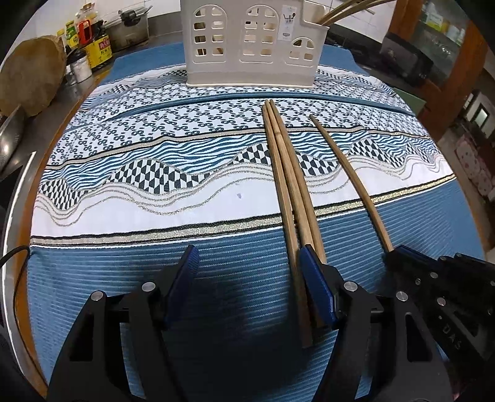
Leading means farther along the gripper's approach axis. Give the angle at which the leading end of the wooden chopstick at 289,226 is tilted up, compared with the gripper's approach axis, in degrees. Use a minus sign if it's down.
46
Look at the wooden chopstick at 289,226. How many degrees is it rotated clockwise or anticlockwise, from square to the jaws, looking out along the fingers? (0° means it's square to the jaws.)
7 deg anticlockwise.
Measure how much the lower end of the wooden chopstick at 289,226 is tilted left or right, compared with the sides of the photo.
10 deg right.
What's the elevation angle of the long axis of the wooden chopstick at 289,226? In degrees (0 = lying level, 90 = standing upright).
0 deg.
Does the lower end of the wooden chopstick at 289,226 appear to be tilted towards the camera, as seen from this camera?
Yep.
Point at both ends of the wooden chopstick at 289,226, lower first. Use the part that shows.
306,347 and 262,105
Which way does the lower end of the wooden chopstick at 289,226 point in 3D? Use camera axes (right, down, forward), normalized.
x=0.09, y=0.88, z=-0.47
